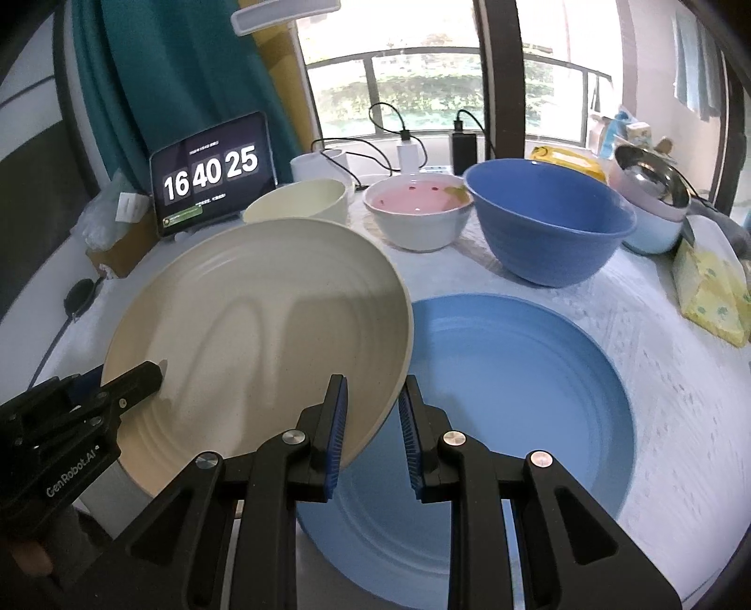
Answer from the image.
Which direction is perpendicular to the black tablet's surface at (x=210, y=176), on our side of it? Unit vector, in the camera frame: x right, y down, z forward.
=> [0.13, 0.23, -0.96]
